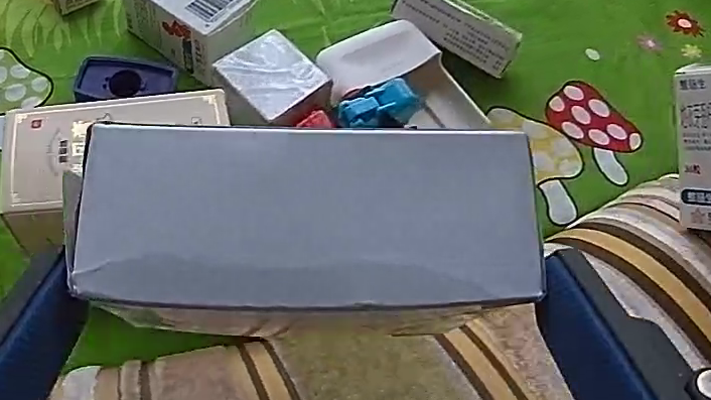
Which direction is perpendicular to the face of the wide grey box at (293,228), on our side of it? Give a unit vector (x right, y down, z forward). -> [0.14, -0.31, -0.94]
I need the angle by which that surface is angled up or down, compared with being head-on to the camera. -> 15 degrees up
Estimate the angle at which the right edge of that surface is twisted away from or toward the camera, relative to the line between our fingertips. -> 4 degrees away from the camera
